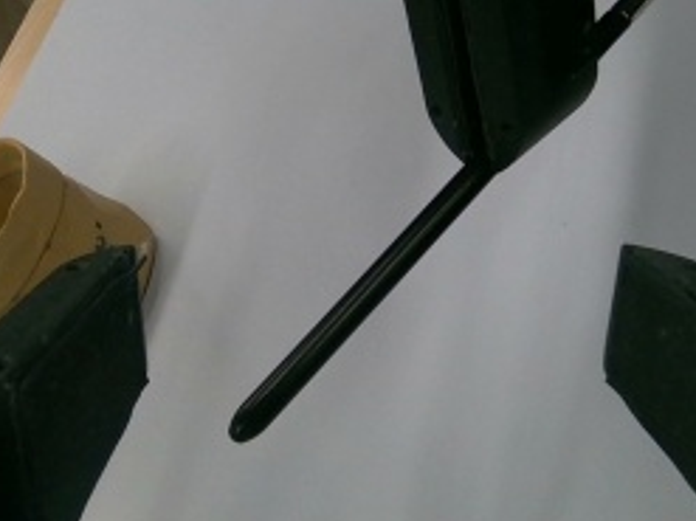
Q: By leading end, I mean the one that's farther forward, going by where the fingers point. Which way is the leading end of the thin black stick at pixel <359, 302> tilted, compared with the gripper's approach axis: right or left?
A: right
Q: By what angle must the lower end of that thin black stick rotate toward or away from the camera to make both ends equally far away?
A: turn it away from the camera by 15°
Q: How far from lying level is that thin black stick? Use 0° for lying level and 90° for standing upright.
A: 14°
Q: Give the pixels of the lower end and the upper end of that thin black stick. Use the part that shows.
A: <234, 440> and <482, 165>
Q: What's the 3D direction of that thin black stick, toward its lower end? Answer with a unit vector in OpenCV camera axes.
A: x=-0.66, y=0.70, z=-0.27
